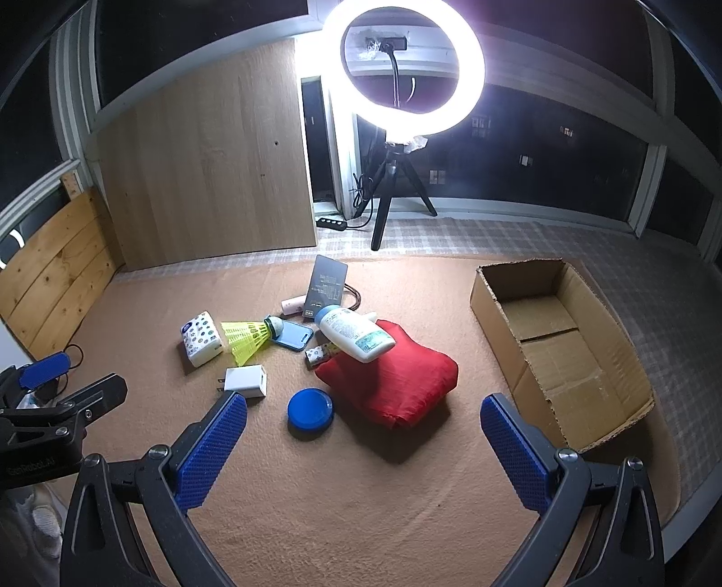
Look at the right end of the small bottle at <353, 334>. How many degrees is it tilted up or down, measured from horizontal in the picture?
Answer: 31° down
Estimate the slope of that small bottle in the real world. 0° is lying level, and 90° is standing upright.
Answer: 20°
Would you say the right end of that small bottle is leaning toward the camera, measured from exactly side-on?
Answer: yep
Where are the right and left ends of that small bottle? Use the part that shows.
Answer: <389, 355> and <317, 312>
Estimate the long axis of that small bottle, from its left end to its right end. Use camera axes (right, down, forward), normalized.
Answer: (0.56, 0.21, -0.80)
